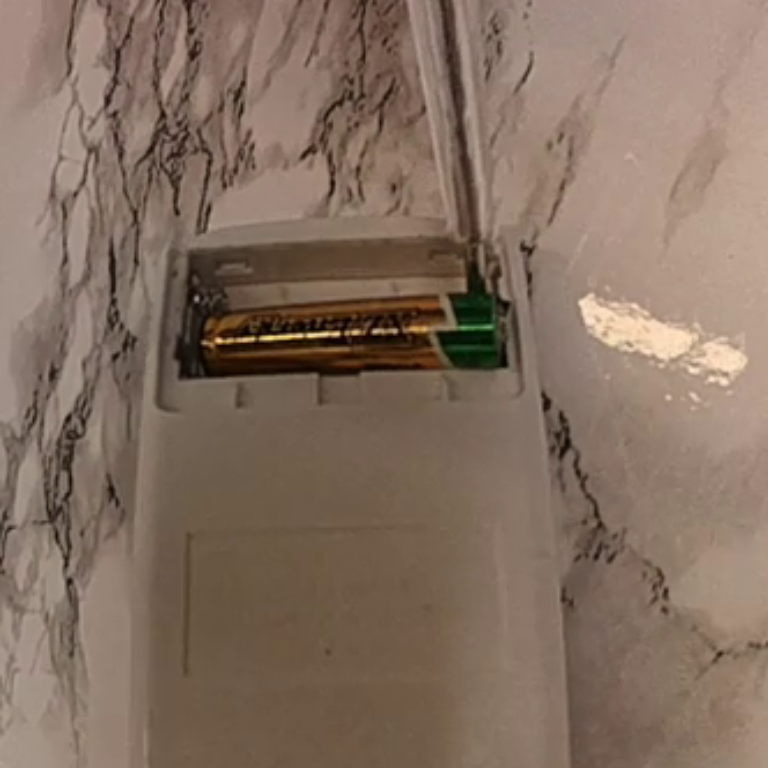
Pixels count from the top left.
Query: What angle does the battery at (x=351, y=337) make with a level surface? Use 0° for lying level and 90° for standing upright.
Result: 20 degrees.
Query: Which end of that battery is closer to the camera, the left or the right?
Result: The right end.
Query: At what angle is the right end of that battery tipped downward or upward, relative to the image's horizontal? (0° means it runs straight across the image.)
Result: Upward by 3 degrees.
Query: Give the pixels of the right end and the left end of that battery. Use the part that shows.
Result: (x=501, y=331) and (x=201, y=348)
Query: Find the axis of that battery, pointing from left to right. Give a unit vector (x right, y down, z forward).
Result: x=0.99, y=-0.04, z=-0.15
